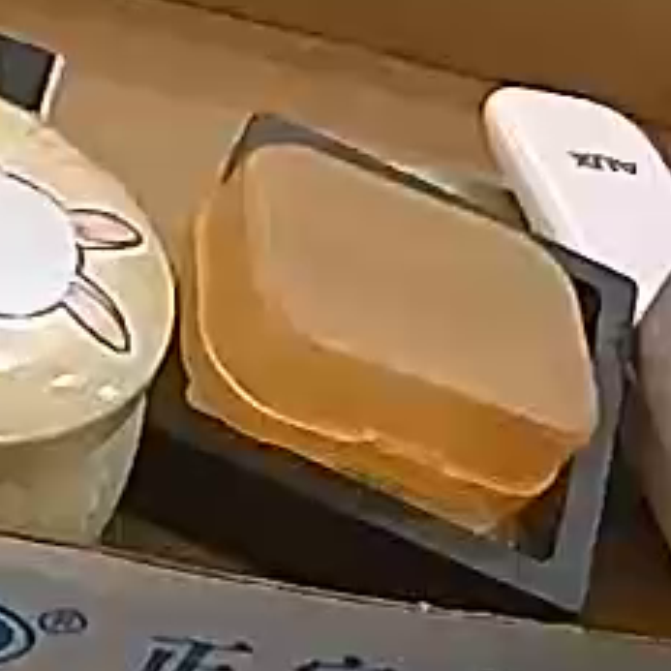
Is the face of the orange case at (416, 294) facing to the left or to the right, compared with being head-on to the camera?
Right
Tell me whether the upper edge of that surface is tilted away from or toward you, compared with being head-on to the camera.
Away
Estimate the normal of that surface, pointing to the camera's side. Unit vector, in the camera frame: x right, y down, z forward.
[0.53, -0.52, -0.67]
